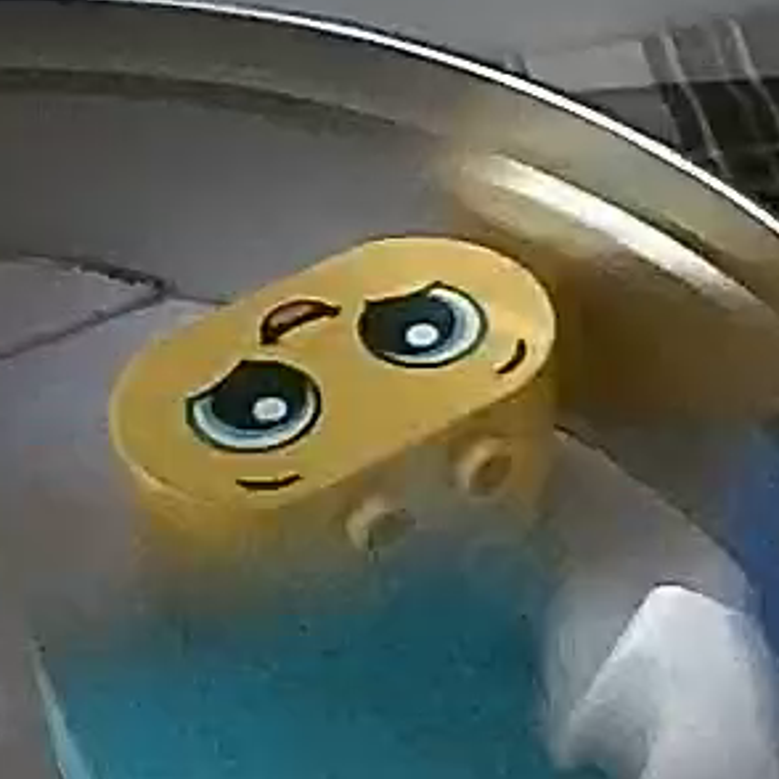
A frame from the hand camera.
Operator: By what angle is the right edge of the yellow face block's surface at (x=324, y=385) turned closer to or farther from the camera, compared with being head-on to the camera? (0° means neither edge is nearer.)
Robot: Closer by 8 deg
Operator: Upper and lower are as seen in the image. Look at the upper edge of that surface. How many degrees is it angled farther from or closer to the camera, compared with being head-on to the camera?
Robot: Farther by 44 deg
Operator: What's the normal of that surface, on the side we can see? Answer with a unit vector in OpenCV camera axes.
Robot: x=-0.07, y=-0.69, z=-0.72
